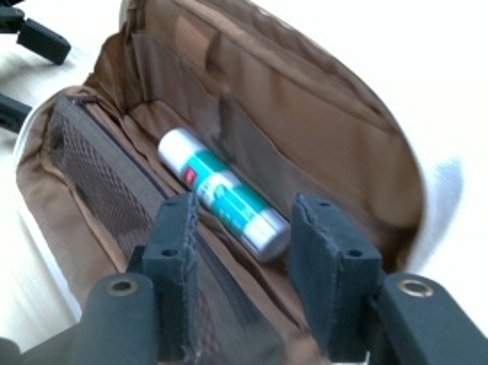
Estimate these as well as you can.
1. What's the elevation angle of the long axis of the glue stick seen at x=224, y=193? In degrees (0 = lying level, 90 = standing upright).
3 deg
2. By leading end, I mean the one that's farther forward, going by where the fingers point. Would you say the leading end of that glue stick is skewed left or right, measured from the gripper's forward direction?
left
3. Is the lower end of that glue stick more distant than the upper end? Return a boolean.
false
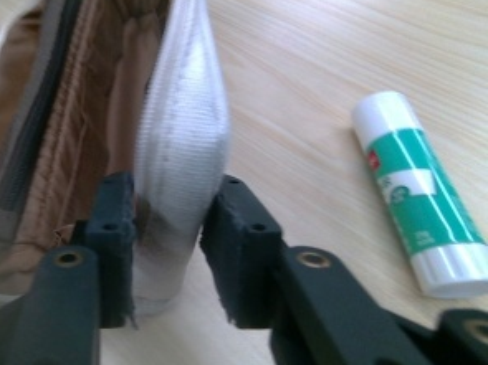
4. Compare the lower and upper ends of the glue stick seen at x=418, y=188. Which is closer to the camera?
lower
